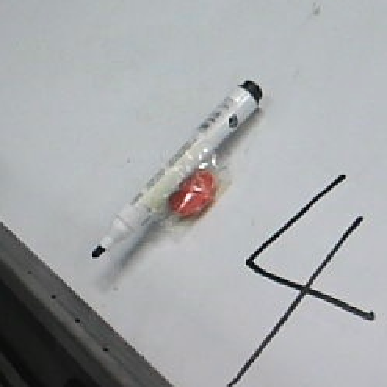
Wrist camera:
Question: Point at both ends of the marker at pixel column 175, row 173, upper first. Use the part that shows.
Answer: column 257, row 85 and column 95, row 258

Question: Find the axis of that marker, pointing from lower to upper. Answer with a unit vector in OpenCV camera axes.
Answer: (0.68, -0.72, 0.09)

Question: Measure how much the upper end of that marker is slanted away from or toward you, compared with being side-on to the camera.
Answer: 5° away from me

